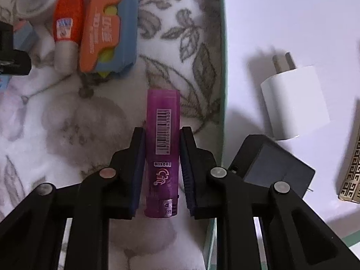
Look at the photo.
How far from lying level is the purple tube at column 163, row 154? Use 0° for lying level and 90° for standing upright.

3 deg

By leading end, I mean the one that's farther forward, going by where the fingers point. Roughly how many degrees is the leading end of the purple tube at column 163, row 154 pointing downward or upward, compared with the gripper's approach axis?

Upward by 61 deg

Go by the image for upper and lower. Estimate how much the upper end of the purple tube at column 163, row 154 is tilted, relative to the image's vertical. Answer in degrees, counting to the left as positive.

0

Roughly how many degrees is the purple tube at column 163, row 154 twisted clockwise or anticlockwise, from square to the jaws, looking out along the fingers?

0 deg

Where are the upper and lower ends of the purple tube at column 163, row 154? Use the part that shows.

column 163, row 89 and column 162, row 217

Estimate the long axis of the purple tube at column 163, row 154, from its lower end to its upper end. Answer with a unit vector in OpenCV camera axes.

[-0.01, -1.00, -0.03]

